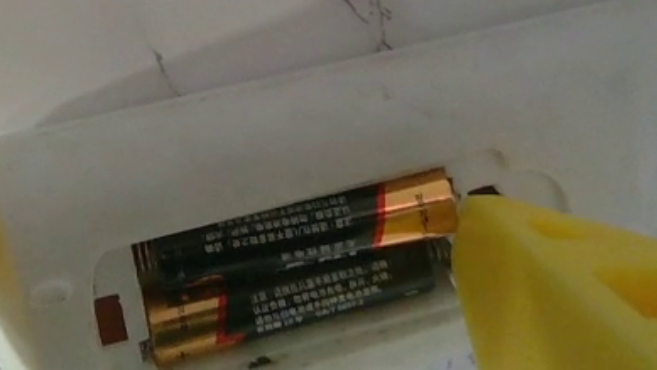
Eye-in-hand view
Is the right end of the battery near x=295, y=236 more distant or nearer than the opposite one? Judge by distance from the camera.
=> more distant
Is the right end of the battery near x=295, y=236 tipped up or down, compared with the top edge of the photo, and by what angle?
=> up by 13 degrees
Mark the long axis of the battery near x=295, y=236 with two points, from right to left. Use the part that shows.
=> x=455, y=198 and x=136, y=272
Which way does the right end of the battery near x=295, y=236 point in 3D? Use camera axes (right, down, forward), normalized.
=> [0.94, -0.22, 0.26]
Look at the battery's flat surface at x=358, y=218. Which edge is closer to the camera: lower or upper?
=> the upper edge
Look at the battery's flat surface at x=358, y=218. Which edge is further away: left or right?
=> the right edge
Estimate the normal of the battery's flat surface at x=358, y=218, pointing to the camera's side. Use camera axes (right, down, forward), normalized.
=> [0.29, 0.40, -0.87]
